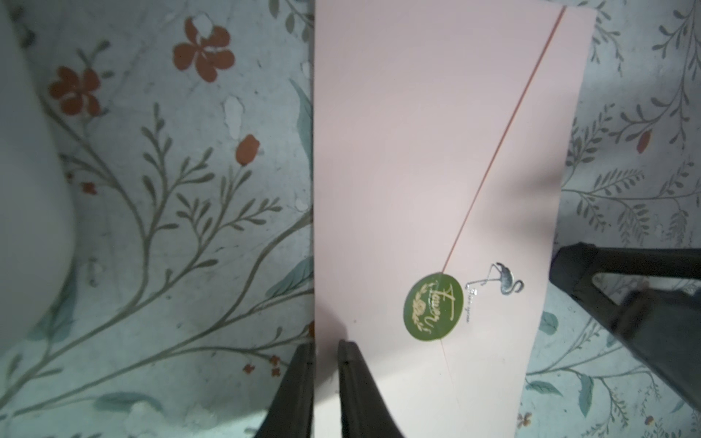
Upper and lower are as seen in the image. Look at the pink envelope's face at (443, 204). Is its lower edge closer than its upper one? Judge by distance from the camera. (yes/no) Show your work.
Normal (right, down, forward): x=0.31, y=0.17, z=-0.94
Result: No
